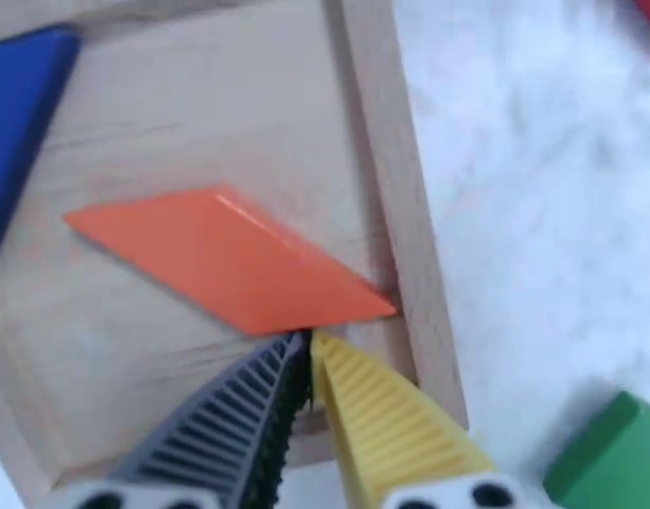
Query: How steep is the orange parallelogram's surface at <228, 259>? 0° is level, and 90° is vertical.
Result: 3 degrees
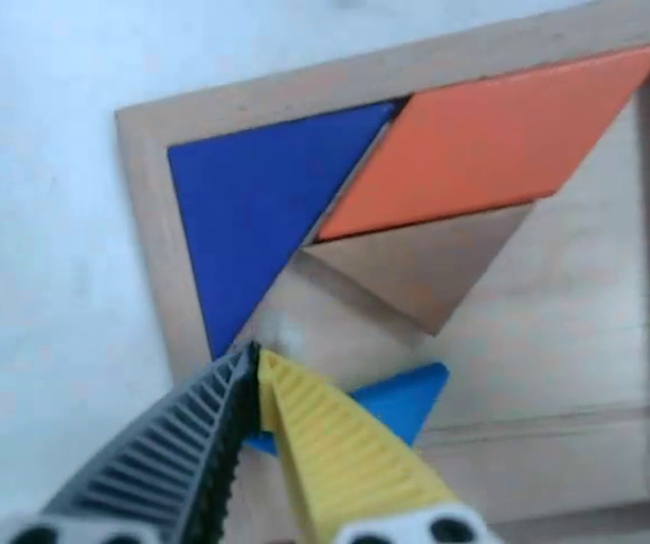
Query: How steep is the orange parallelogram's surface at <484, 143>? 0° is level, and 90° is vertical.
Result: 1 degree
